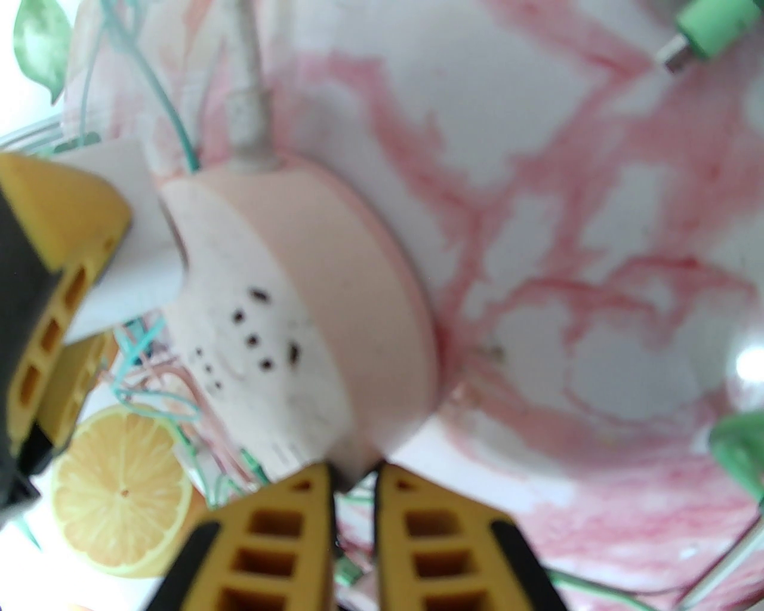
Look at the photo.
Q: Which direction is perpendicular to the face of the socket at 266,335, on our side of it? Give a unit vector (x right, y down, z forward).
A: x=-0.57, y=0.40, z=-0.72
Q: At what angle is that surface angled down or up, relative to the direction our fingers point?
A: 0 degrees.
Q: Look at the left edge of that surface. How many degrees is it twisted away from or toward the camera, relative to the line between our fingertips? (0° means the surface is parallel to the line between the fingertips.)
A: 38 degrees away.
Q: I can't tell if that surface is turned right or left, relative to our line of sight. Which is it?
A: Left.
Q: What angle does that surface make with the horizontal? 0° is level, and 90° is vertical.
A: 5 degrees.
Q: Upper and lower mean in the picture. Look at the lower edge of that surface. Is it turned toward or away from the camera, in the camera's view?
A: Away.
